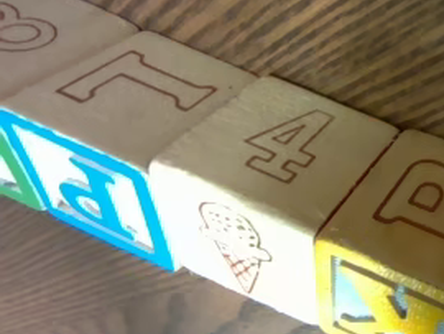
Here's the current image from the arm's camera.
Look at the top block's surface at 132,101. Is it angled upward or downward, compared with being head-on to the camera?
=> up
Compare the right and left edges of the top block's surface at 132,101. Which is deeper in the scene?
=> left
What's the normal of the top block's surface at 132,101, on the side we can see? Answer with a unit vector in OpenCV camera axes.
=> x=-0.16, y=-0.66, z=-0.74
